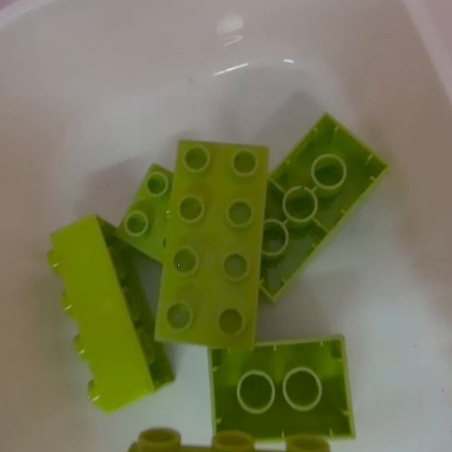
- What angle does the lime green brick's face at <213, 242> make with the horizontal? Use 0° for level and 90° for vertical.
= 3 degrees
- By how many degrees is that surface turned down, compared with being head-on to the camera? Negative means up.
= -12
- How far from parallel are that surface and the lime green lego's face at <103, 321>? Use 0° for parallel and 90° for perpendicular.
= 4 degrees
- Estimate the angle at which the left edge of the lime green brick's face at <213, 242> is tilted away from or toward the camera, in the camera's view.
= 4 degrees away from the camera
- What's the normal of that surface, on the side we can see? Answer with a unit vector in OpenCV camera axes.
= (-0.04, -0.24, -0.97)
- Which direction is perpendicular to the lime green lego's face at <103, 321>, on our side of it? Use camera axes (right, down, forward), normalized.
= (-0.09, -0.19, -0.98)
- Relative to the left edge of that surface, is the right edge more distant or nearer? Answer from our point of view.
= nearer
